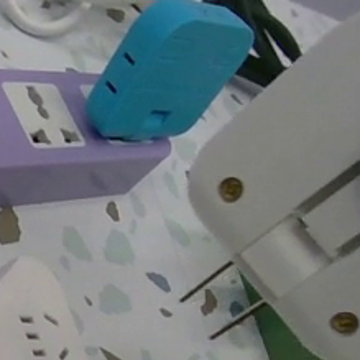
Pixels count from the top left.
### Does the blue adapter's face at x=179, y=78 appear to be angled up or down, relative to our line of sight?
Down

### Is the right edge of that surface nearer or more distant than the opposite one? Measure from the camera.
More distant

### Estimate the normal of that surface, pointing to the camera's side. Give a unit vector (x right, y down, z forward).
(0.59, 0.69, -0.41)

